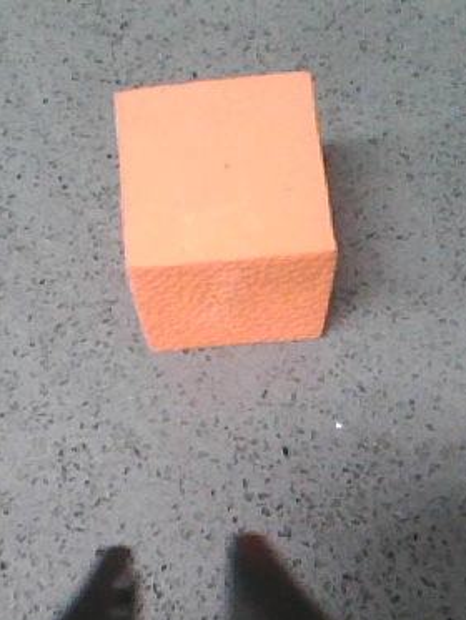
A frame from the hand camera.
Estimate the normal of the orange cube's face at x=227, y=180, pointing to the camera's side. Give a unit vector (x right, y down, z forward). x=-0.01, y=-0.45, z=-0.89
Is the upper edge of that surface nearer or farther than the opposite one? Farther
